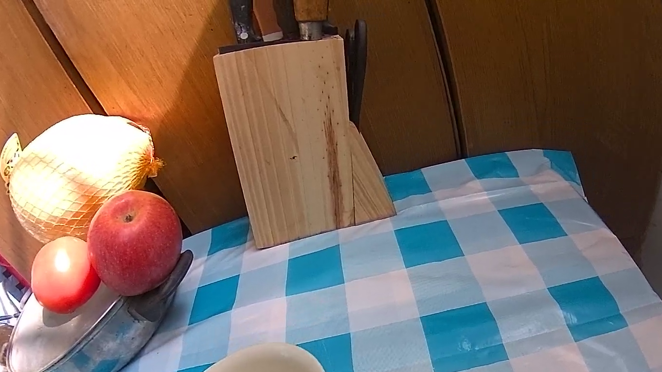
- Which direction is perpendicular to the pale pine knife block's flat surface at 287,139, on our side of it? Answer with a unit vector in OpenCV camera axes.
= x=0.04, y=0.47, z=-0.88
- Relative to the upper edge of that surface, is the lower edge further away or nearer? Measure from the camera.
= Further away.
